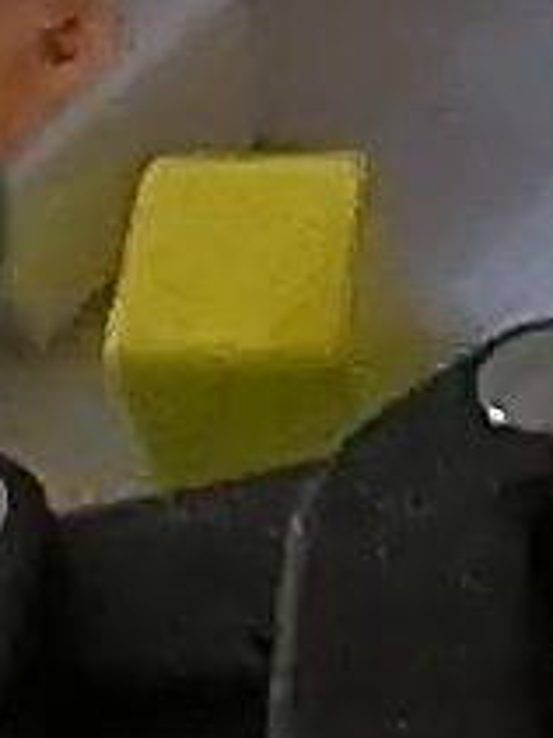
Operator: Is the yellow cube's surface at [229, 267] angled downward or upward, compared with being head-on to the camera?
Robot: Upward
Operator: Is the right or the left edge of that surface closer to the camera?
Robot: The right edge
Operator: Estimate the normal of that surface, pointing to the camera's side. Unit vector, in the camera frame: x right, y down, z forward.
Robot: x=-0.25, y=-0.63, z=-0.74
